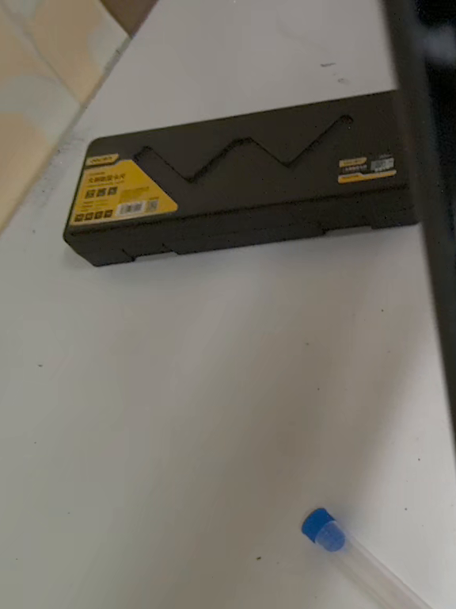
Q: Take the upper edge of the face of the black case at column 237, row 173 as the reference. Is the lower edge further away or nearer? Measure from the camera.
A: nearer
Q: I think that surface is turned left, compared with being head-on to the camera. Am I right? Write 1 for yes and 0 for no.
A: 1
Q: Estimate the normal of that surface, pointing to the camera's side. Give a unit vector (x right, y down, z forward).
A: x=-0.50, y=-0.55, z=-0.67
